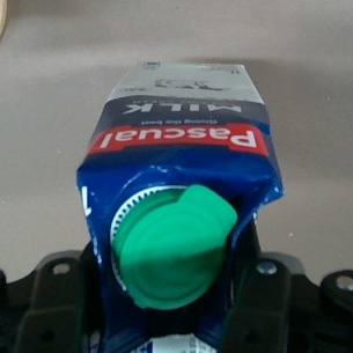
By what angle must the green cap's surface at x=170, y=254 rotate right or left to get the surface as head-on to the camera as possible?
turn it left by 3 deg
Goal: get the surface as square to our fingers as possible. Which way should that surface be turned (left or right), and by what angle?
turn it left by 8 deg
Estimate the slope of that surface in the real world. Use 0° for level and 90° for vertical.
10 deg
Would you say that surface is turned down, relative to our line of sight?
yes
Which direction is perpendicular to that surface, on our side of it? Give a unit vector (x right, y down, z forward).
[0.06, 0.27, -0.96]
